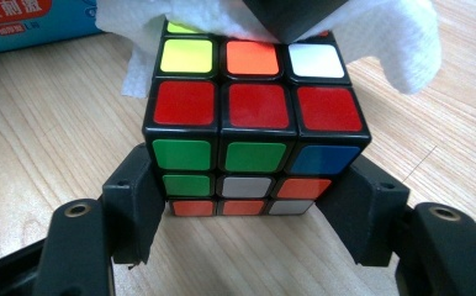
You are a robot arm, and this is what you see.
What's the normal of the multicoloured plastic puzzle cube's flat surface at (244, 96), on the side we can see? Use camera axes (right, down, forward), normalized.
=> x=0.11, y=-0.51, z=-0.86
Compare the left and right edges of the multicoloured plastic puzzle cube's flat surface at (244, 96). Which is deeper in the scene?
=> right
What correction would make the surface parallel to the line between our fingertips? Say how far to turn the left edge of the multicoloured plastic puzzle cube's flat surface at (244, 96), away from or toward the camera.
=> turn it away from the camera by 1 degree
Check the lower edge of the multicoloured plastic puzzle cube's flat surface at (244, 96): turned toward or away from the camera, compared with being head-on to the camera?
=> toward
